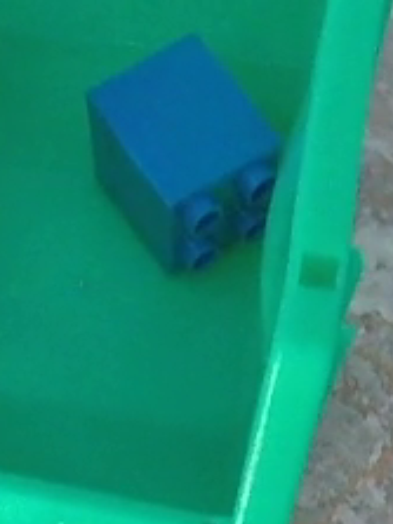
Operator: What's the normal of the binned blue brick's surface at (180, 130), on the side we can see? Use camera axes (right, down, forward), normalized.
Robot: x=0.00, y=-0.51, z=-0.86
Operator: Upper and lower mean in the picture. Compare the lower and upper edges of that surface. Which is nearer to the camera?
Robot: The lower edge.
